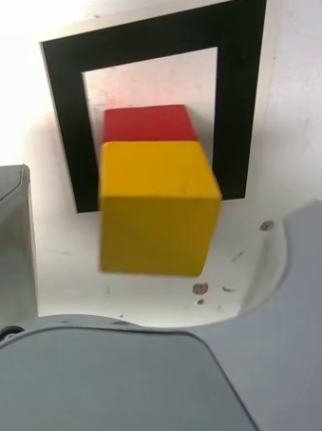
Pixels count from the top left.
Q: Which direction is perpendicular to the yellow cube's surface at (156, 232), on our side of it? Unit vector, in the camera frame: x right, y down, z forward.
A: x=0.11, y=0.58, z=-0.81
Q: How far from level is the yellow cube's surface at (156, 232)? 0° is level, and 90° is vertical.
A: 4°
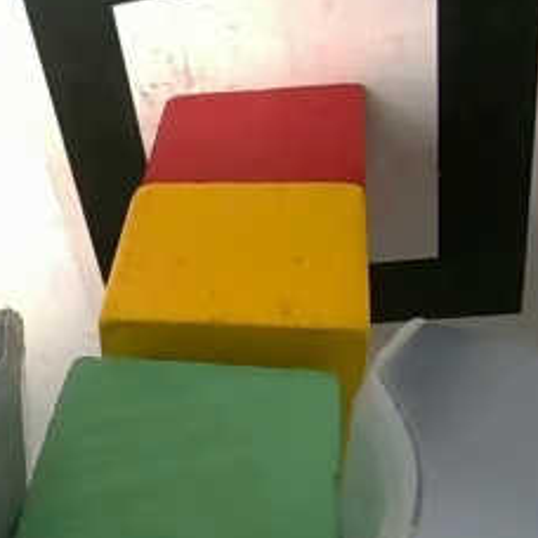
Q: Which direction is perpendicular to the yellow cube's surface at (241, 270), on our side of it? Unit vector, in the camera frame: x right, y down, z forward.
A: x=0.01, y=-0.79, z=-0.61
